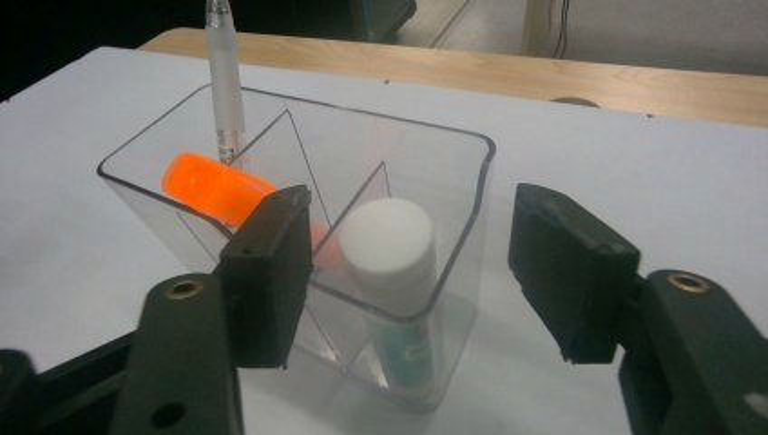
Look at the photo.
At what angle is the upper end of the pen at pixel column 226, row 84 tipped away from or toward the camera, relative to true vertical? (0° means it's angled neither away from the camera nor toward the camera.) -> 17 degrees away
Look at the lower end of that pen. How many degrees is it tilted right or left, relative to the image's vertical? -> 6 degrees right
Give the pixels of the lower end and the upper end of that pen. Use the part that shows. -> column 233, row 160 and column 217, row 0
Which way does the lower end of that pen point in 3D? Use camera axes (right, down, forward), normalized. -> [-0.06, 0.90, 0.42]
